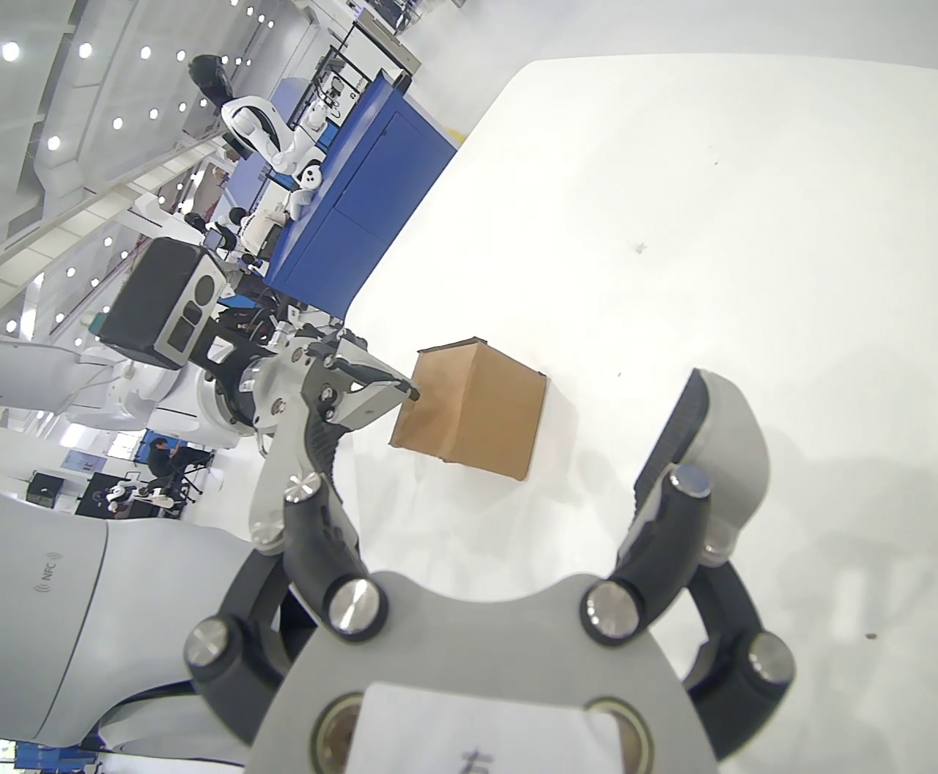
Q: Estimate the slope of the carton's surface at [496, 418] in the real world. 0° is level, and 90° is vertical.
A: 86°.
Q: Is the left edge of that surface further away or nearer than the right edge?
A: Nearer.
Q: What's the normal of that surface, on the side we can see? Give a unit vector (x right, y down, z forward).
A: (0.60, 0.01, -0.80)
